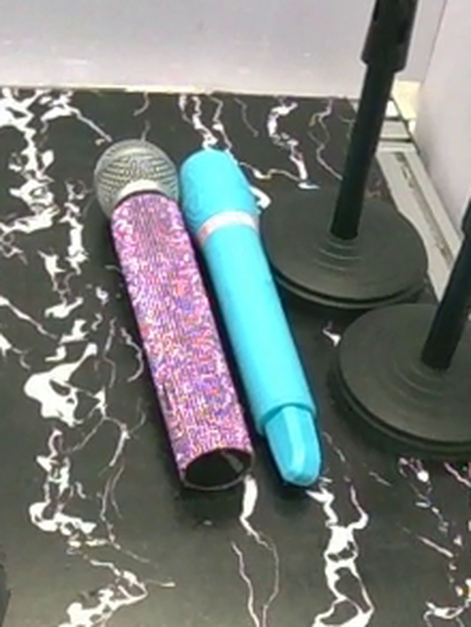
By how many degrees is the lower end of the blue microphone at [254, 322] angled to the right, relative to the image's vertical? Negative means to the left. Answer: 19
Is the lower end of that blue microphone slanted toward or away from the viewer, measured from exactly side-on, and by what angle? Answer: 41 degrees toward the viewer
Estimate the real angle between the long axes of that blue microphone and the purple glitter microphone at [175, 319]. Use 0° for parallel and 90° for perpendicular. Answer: 2 degrees
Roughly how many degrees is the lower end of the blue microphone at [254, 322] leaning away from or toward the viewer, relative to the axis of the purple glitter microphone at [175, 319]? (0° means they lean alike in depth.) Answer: 2 degrees away from the viewer
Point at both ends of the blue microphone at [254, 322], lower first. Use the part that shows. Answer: [310, 484] and [196, 152]
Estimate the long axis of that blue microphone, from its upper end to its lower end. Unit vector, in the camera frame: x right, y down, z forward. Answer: (0.24, 0.73, -0.64)
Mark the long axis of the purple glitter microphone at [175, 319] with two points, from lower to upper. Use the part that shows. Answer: [224, 487] and [124, 141]
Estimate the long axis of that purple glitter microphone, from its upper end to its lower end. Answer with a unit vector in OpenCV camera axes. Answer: (0.24, 0.70, -0.67)
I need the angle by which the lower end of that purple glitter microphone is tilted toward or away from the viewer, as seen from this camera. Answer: 45 degrees toward the viewer
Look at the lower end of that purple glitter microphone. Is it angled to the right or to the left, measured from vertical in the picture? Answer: to the right
